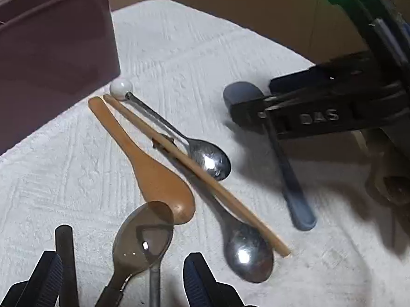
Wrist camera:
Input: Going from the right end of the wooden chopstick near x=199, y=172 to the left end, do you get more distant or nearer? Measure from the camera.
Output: more distant
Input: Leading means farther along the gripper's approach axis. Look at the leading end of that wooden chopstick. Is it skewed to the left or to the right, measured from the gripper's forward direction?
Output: left
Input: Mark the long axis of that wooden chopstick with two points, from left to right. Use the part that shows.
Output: x=103, y=96 and x=289, y=254
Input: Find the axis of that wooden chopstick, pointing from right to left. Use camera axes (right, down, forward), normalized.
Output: [-0.72, -0.56, 0.41]
